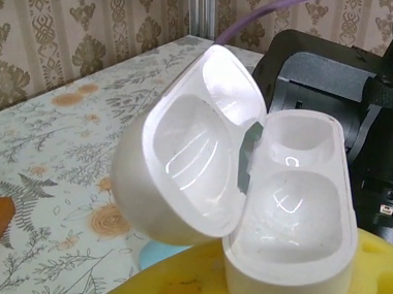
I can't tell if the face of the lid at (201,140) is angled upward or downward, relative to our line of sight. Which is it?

Up

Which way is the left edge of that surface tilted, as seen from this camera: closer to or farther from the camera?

Closer

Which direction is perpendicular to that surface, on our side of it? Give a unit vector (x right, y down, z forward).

(0.75, -0.44, -0.49)

